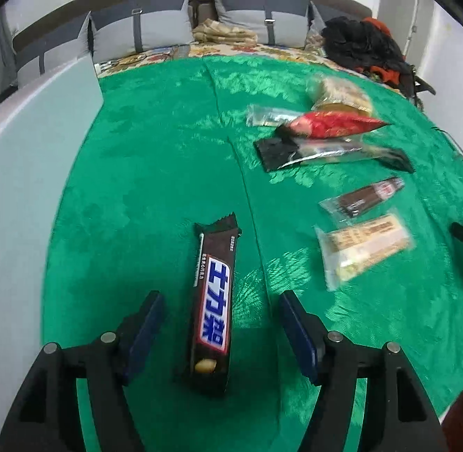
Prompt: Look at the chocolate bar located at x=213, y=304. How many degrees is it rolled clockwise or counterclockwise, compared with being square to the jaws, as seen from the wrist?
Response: clockwise by 6 degrees

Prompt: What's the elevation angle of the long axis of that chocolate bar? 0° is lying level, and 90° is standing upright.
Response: 1 degree

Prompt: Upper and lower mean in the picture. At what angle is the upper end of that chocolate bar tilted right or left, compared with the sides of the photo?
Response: right by 5 degrees

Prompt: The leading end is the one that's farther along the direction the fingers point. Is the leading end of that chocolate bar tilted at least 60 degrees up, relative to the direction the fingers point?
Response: no

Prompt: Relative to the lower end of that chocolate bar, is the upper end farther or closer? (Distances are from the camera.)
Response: farther

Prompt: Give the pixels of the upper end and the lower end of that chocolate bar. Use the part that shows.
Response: x=221, y=212 and x=205, y=394

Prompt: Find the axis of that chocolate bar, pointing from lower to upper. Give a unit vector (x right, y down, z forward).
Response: x=0.05, y=-0.84, z=0.53

